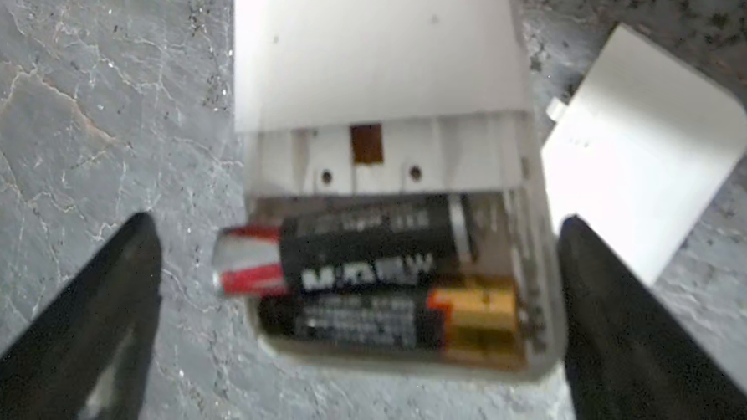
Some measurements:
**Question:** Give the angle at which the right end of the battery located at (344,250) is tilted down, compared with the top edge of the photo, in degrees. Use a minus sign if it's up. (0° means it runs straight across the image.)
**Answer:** -8

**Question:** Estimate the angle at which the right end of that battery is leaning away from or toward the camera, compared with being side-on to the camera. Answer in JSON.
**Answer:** {"direction": "toward", "degrees": 15}

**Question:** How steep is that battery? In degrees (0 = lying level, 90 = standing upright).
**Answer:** 19 degrees

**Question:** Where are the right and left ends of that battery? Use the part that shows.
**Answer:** (471,233) and (211,269)

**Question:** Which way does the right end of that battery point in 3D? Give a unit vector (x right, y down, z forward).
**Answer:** (0.97, -0.12, -0.19)

